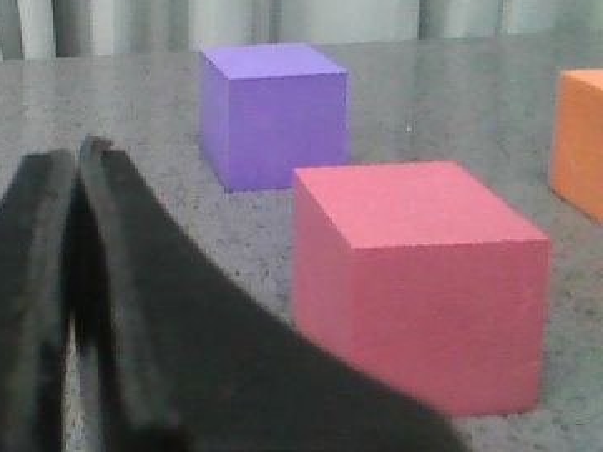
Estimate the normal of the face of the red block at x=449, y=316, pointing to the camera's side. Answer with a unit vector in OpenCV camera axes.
[0.26, 0.44, -0.86]
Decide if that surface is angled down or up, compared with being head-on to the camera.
Down
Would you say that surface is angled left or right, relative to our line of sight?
Right
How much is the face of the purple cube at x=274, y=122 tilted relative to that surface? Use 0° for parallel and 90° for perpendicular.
4°
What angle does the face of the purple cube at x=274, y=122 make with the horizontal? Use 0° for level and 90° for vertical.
90°
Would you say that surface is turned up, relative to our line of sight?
No
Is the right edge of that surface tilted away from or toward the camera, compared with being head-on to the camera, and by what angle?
19° away from the camera
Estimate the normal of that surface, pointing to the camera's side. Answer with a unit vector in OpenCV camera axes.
[0.33, 0.44, -0.84]
